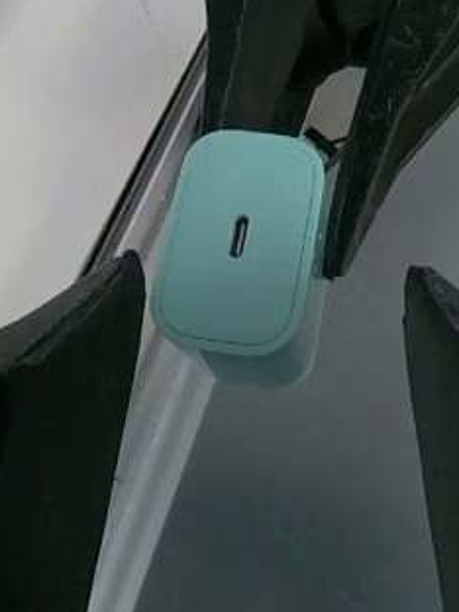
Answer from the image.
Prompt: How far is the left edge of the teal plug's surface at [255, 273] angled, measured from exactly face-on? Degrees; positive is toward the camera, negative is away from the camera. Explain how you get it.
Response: Normal (right, down, forward): (-0.14, -0.25, -0.96)
Result: -6

